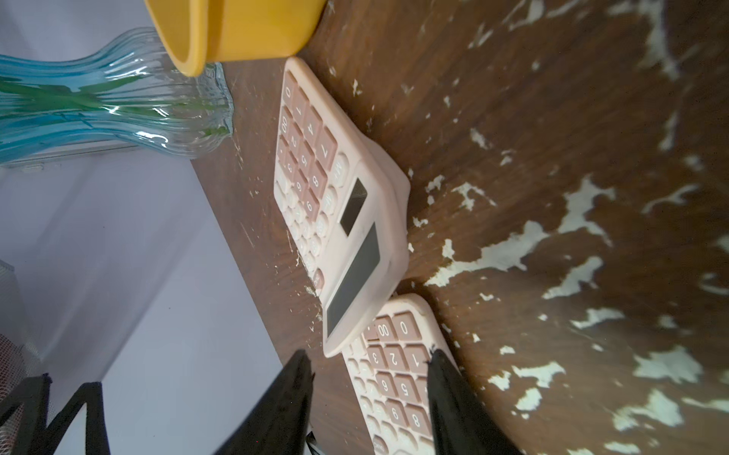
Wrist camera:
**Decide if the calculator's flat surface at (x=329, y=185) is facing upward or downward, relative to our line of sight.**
down

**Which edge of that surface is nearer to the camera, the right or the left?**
right

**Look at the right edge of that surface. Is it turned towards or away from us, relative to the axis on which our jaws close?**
towards

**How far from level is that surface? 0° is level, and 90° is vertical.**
8 deg

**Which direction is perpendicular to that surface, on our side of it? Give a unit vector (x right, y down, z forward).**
(-0.79, 0.22, -0.57)

